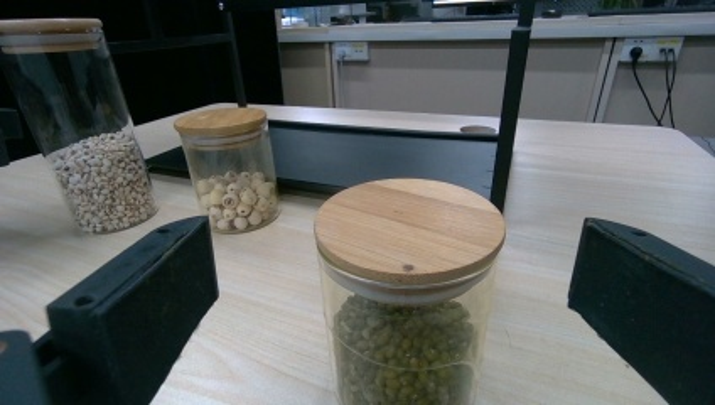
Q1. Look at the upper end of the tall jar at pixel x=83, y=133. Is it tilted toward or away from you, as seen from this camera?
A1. toward

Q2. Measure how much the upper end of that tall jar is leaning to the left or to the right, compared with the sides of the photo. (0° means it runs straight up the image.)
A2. 19 degrees left

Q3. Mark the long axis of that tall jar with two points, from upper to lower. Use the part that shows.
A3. x=43, y=18 and x=117, y=231

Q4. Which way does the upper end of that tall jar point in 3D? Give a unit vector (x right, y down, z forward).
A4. [-0.03, -0.91, -0.41]

